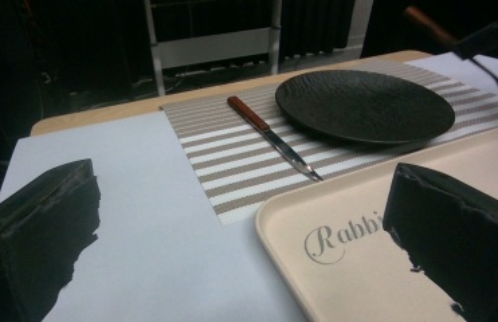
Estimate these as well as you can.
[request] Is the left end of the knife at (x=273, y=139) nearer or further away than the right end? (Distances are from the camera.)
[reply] Further away
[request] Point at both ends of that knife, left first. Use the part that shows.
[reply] (x=230, y=96) and (x=318, y=182)
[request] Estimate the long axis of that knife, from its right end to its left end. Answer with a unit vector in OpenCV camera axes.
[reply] [-0.48, -0.58, 0.66]
